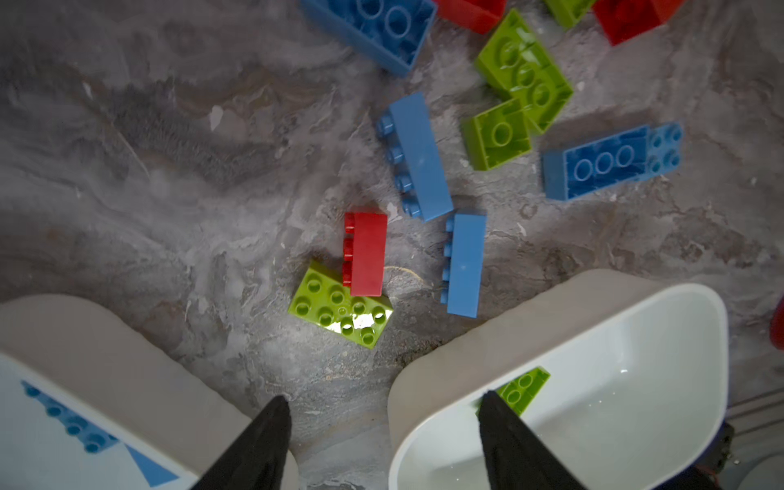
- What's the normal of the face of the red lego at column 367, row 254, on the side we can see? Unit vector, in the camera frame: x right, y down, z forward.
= (0.19, 0.25, -0.95)
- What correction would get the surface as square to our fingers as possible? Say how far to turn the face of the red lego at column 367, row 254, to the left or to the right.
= turn it 8° left
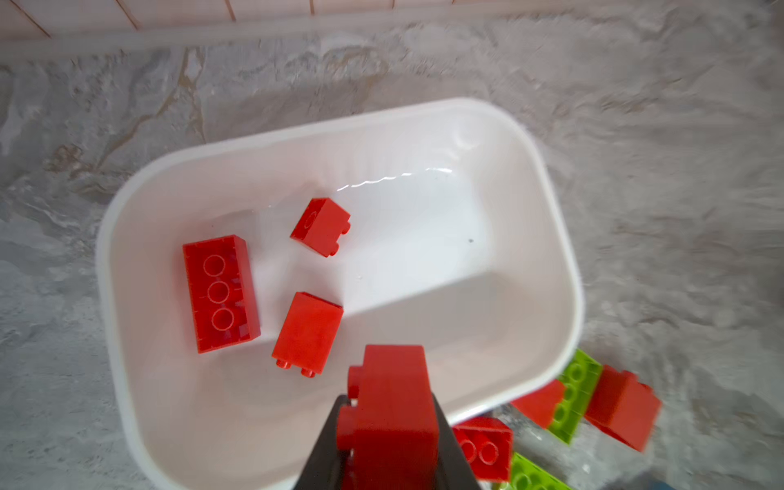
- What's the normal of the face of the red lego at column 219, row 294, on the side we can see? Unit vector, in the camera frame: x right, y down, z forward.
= (0.19, -0.14, -0.97)
